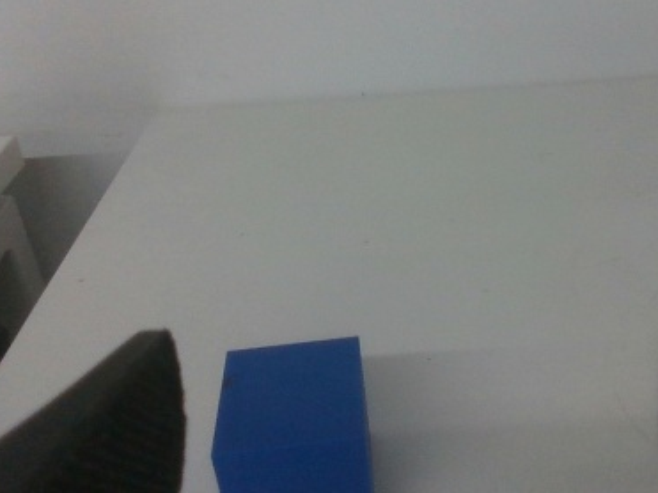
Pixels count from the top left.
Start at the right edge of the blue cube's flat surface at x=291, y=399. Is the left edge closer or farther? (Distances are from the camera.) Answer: farther
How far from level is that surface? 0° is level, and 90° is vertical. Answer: 2 degrees
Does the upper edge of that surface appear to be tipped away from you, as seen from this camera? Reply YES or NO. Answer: YES
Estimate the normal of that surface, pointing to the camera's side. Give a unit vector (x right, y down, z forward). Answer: x=-0.10, y=-0.82, z=-0.56
